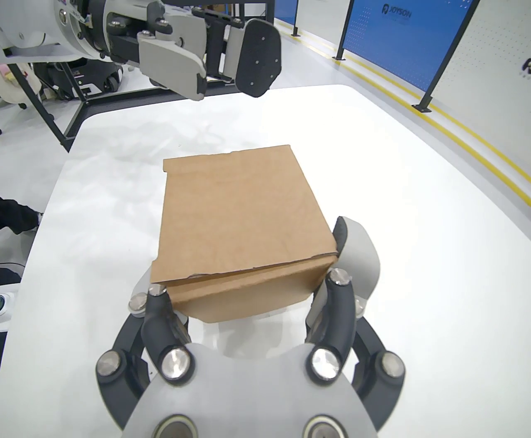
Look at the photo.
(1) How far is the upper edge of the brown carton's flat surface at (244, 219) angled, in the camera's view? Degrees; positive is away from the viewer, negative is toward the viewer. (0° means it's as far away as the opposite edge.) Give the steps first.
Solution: Normal (right, down, forward): [0.03, -0.58, -0.81]
Result: 36
